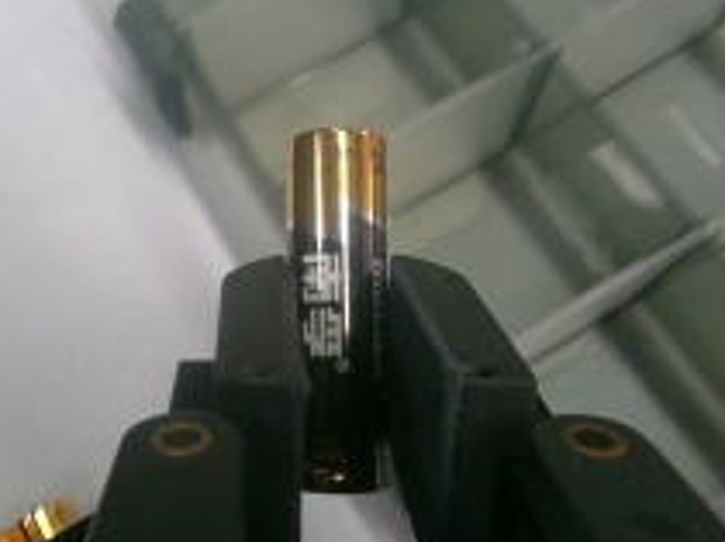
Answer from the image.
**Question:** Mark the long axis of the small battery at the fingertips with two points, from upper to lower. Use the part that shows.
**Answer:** (341,128) and (344,491)

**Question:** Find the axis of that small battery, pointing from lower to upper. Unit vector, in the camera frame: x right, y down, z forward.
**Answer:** (-0.01, -0.99, 0.15)

